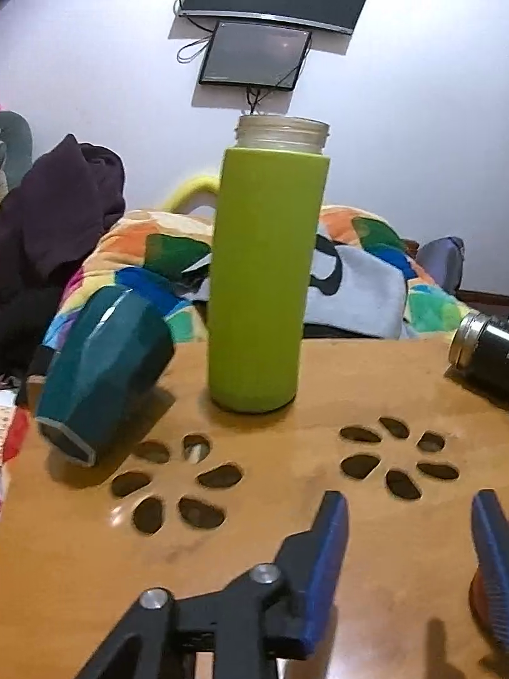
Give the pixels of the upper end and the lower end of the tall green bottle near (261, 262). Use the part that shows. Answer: (291, 116) and (249, 412)
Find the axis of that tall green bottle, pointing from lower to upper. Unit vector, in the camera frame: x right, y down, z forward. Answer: [0.06, -0.89, -0.45]
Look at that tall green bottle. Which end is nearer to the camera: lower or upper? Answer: the upper end
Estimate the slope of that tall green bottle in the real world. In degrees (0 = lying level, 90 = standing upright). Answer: 88°
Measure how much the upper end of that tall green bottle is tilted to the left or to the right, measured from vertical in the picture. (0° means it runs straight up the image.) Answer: 8° to the right
